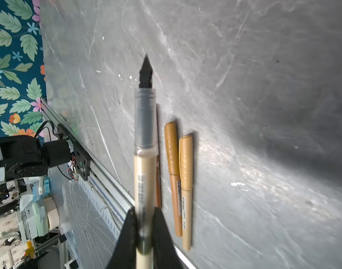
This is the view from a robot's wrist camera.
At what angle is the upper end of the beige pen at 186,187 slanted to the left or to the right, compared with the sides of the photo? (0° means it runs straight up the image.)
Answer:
left by 1°
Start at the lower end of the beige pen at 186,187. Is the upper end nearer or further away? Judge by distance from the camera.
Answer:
nearer
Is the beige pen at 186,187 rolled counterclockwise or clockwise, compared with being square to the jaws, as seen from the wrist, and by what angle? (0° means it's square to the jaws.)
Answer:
CCW by 4°
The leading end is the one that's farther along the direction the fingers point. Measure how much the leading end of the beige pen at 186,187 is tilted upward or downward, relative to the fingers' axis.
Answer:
up by 75°
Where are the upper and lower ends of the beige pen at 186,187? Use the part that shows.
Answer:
185,135 and 187,250
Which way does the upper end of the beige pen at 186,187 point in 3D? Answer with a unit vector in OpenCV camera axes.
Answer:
(-0.03, -0.97, -0.24)
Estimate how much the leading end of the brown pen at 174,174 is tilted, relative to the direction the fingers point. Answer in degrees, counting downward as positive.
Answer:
-72
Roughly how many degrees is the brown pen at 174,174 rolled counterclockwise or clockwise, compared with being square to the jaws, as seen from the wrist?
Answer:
CCW by 7°
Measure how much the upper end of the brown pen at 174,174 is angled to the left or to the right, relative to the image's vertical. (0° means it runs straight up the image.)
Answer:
left by 5°
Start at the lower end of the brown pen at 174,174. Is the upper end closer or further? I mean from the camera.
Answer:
closer
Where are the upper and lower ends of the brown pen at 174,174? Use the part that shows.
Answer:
169,122 and 179,236
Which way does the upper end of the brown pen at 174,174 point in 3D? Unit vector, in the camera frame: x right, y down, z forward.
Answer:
(-0.08, -0.98, -0.19)
